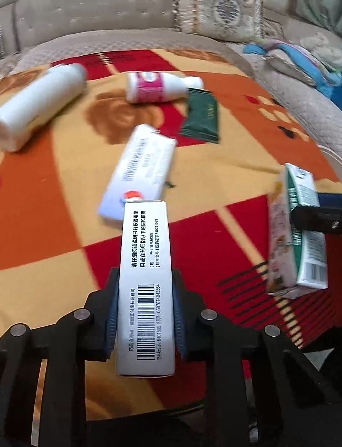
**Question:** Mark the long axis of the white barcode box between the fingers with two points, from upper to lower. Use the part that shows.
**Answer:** (144,201) and (146,377)

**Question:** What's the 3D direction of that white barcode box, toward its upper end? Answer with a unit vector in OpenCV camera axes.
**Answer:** [-0.08, -0.77, 0.63]

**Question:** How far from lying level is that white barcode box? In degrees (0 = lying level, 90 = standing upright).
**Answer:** 13°

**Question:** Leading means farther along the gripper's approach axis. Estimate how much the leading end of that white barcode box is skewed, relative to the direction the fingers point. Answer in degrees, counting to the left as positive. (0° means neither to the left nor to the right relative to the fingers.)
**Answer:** 0

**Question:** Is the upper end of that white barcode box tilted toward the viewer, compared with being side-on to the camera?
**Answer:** no

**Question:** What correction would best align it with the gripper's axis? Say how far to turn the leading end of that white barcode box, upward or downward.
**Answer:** turn it down by 35°

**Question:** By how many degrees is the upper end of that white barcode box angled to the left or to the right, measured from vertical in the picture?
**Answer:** left by 1°

